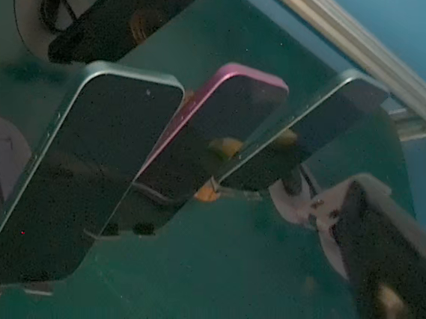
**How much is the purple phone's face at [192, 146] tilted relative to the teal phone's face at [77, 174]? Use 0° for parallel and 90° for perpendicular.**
7 deg

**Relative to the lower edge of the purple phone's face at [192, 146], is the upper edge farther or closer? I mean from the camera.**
closer

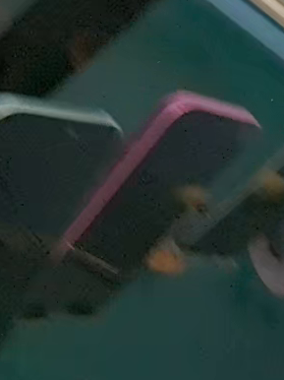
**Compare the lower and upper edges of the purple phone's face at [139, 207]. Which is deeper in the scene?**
lower

